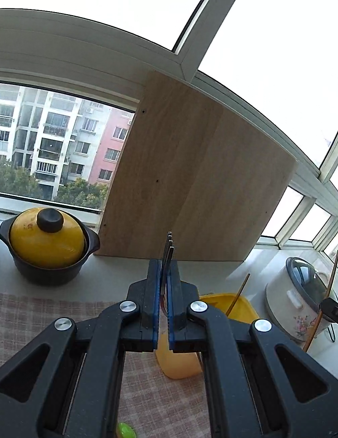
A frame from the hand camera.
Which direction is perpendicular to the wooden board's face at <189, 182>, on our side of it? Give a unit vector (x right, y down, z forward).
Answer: (0.39, 0.52, -0.76)
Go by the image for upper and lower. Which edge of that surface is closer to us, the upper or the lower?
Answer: Upper
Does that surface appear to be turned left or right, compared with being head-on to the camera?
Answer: Right
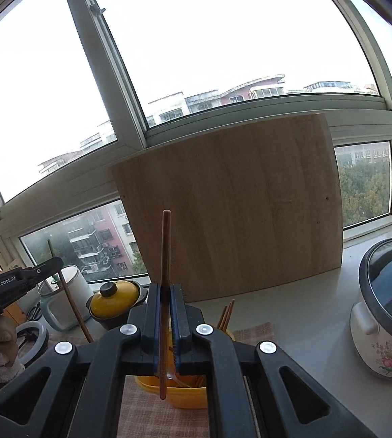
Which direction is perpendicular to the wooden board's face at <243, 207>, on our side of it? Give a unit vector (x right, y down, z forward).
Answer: (-0.07, 0.26, -0.96)
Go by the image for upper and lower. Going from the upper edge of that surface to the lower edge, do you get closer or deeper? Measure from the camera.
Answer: Deeper
